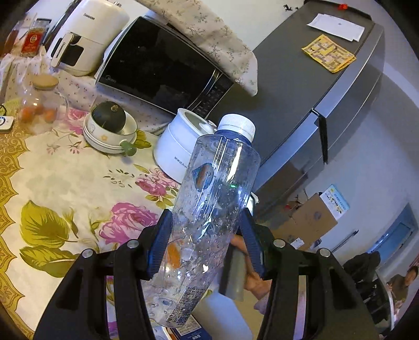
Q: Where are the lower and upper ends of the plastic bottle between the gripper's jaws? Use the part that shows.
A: (x=164, y=326) and (x=238, y=114)
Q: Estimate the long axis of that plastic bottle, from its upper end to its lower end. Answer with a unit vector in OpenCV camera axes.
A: [-0.31, 0.92, -0.22]
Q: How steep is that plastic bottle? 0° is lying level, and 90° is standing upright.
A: 48°.
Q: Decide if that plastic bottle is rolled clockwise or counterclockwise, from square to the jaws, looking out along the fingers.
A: Clockwise.
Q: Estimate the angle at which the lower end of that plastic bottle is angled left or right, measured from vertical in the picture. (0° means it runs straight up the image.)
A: 19° left.
